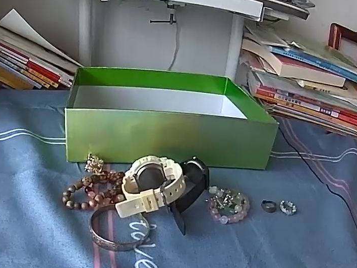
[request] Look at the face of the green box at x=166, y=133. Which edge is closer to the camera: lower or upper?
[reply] Upper
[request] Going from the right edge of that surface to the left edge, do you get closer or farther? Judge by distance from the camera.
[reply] Closer
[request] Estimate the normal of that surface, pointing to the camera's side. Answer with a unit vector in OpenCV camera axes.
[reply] [0.19, 0.46, -0.87]
